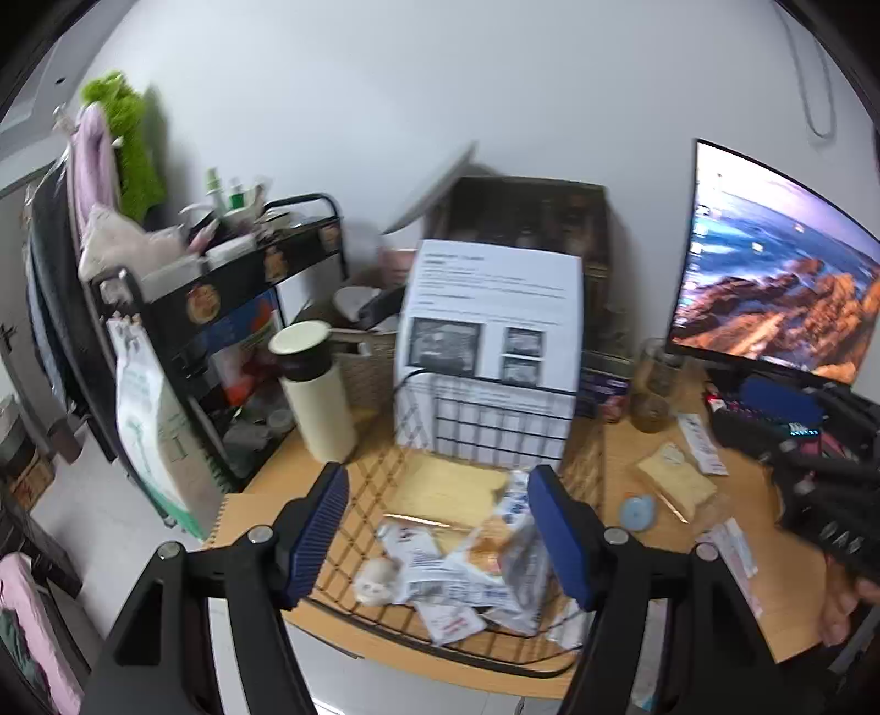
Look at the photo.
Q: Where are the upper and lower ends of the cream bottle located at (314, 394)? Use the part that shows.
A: (296, 323) and (337, 465)
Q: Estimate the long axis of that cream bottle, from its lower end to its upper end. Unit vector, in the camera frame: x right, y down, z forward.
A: (-0.02, -0.86, -0.51)
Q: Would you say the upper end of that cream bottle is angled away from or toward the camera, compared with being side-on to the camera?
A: Toward the camera.
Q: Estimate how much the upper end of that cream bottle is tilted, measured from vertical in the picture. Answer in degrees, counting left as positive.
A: 16
